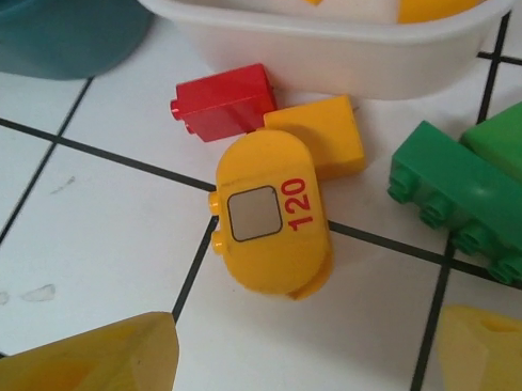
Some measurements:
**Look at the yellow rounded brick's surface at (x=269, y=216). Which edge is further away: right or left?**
The left edge.

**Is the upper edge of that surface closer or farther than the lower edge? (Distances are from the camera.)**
Farther.

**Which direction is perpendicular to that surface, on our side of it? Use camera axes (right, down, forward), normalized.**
[-0.22, -0.31, -0.92]

